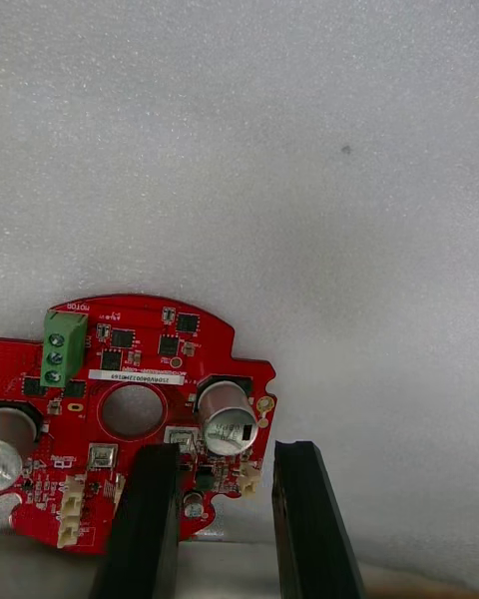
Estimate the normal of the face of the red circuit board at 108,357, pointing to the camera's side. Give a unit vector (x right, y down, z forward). x=0.22, y=0.28, z=-0.93
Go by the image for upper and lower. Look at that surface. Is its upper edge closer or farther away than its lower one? closer
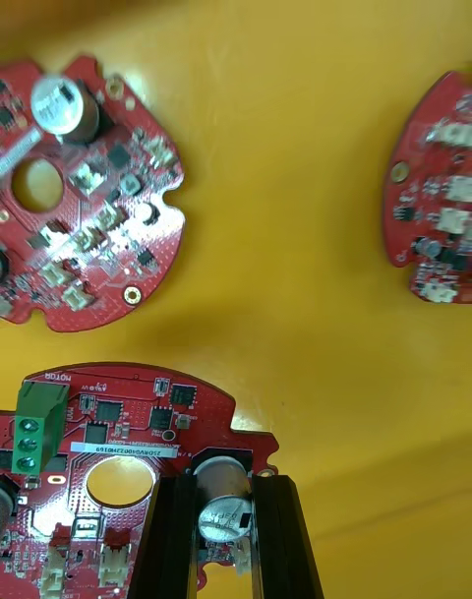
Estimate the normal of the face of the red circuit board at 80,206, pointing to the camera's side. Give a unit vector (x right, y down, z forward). x=-0.01, y=0.21, z=-0.98
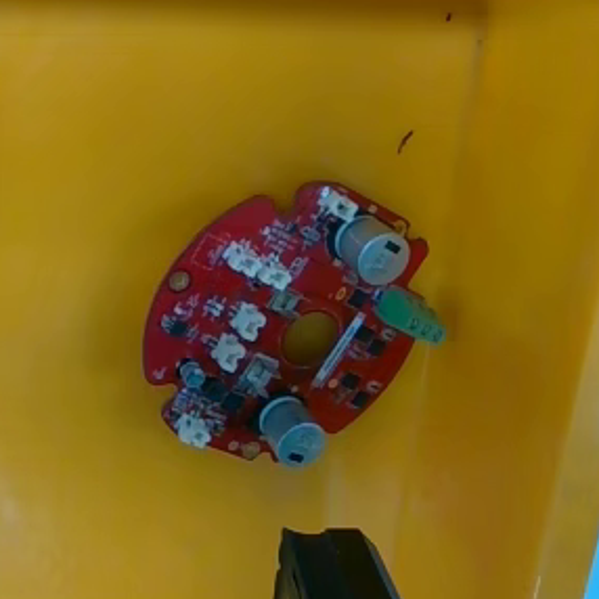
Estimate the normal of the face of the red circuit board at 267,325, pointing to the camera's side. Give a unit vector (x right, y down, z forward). x=0.44, y=0.45, z=-0.78
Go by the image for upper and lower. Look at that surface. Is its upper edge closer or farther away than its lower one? closer
